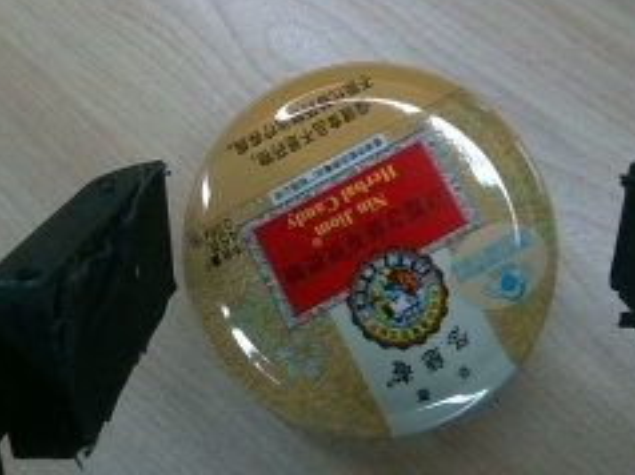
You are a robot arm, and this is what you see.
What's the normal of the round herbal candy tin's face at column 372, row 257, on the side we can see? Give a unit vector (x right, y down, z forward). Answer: (-0.11, -0.05, -0.99)
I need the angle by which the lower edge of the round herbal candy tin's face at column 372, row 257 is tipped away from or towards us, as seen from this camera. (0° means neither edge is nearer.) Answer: 1° towards us
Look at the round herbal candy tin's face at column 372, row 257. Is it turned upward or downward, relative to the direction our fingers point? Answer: Upward
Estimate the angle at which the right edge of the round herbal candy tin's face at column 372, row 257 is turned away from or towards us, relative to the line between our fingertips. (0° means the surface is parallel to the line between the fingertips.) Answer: 5° towards us
